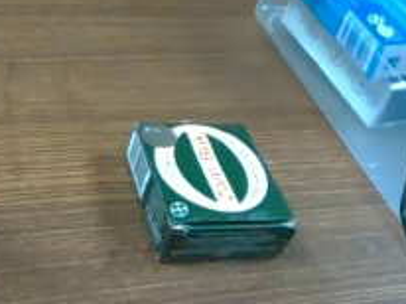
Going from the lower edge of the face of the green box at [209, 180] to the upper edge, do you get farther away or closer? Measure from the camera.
Farther away
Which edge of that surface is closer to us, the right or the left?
Left
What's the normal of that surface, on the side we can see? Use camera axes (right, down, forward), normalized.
(0.28, -0.68, -0.68)
